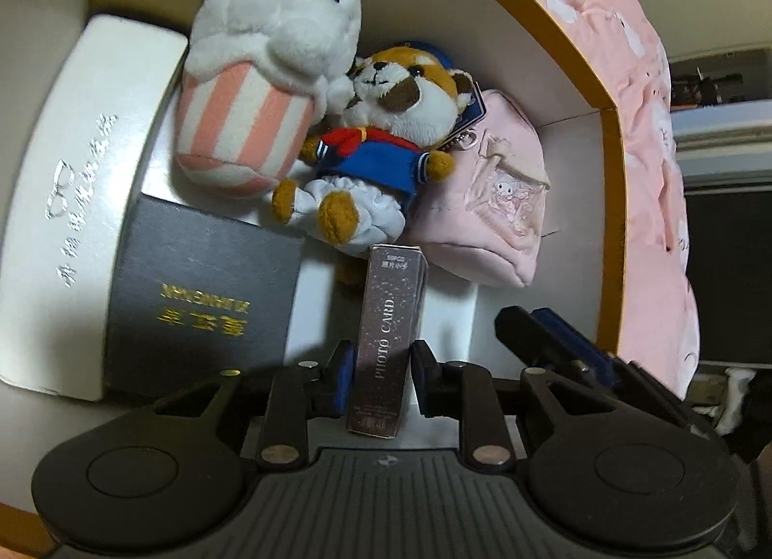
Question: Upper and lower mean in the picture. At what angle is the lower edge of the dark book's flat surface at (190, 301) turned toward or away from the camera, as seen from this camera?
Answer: away by 4°

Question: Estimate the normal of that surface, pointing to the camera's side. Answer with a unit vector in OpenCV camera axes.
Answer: (0.56, 0.01, -0.83)

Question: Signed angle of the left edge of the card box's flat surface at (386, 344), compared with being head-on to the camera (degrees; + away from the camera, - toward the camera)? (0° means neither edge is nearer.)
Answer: 3

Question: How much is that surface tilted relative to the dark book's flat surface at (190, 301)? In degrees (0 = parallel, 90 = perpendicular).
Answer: 37°

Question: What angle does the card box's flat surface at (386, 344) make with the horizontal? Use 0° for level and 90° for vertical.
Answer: 36°

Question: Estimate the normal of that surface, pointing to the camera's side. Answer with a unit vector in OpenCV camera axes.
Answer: (-0.05, -0.10, -0.99)

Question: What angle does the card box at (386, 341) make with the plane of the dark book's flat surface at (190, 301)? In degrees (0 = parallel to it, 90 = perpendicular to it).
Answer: 2°

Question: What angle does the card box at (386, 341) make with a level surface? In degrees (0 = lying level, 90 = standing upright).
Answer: 3°

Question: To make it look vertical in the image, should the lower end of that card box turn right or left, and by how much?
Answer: turn it right by 7°

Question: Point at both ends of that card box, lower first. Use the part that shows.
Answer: (374, 437) and (398, 244)

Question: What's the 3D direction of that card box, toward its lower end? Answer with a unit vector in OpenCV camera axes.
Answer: (-0.12, 0.99, -0.11)

